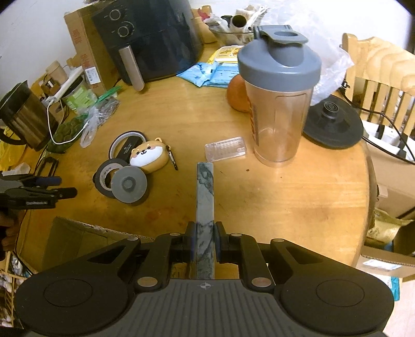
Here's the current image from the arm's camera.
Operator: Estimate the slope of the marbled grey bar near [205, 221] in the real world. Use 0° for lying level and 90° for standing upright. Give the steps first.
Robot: Ends: upper [205, 162]; lower [204, 279]
Axis, lower to upper (right, down, forward): (0.01, -0.93, 0.37)
Up: (-0.21, -0.53, -0.82)
Result: 10°
